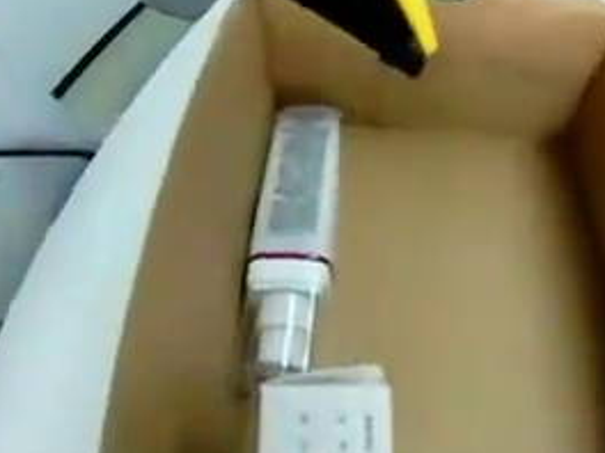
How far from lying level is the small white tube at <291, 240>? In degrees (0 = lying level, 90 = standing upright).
3°.

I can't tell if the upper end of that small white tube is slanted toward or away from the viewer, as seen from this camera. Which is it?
Away.

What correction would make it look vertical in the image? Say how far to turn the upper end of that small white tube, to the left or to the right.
Turn it 7° left.

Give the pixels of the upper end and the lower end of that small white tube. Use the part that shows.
<309, 105> and <276, 377>

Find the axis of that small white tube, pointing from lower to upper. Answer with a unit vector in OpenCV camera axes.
[0.09, -0.82, 0.56]

